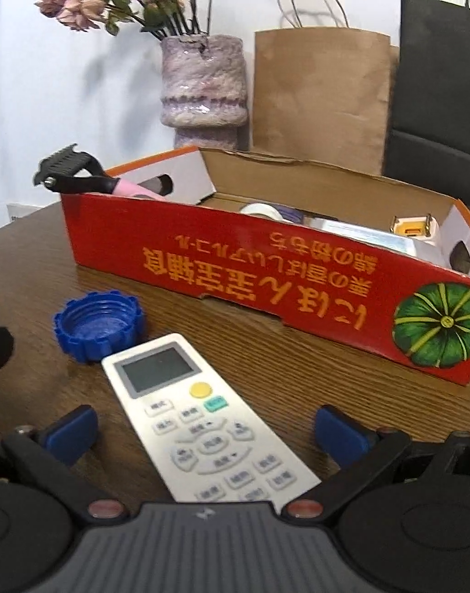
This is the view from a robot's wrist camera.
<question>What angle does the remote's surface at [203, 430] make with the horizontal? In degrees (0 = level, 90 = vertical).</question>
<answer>7°</answer>
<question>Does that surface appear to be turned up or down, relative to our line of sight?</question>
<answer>up</answer>
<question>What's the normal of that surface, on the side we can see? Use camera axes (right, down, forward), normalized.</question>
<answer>(-0.05, -0.88, -0.48)</answer>
